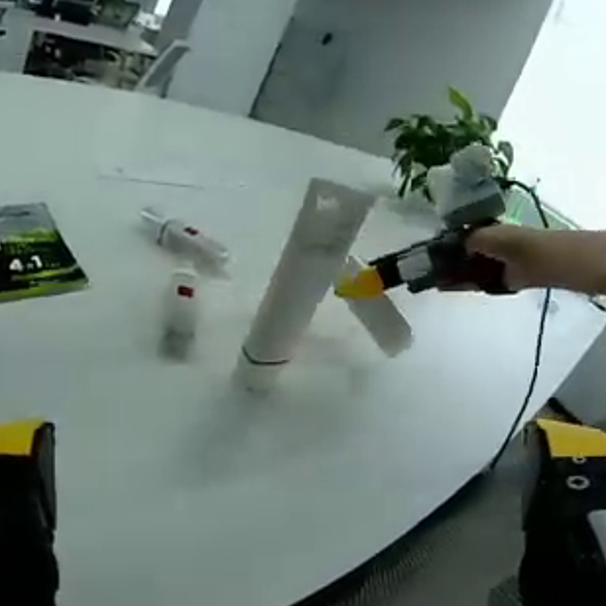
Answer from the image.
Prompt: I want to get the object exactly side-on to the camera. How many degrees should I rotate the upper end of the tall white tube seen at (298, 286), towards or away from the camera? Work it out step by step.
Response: Ends: upper (349, 184); lower (246, 387)
Axis, lower to upper (right, down, forward): (0.41, -0.78, -0.48)
Result: turn it 29° away from the camera

